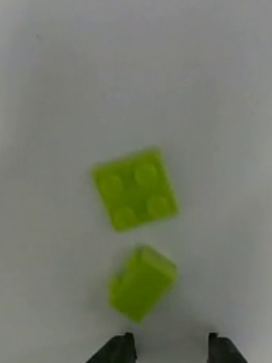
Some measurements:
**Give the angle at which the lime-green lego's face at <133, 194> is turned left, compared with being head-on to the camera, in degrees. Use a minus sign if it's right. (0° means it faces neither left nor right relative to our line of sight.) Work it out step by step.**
Normal (right, down, forward): (-0.02, 0.30, -0.95)
Result: 1

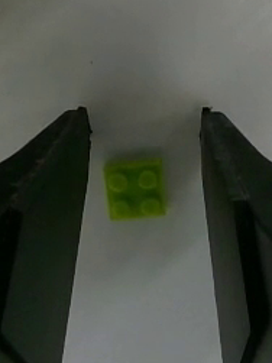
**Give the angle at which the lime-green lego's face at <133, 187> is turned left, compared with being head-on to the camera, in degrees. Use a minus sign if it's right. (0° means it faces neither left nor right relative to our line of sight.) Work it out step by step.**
Normal (right, down, forward): (-0.04, 0.39, -0.92)
Result: 2

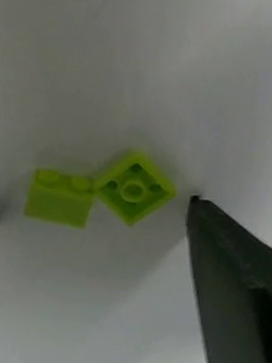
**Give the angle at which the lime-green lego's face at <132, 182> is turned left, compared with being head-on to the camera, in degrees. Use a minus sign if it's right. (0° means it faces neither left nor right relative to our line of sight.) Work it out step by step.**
Normal (right, down, forward): (0.06, 0.60, -0.80)
Result: -4

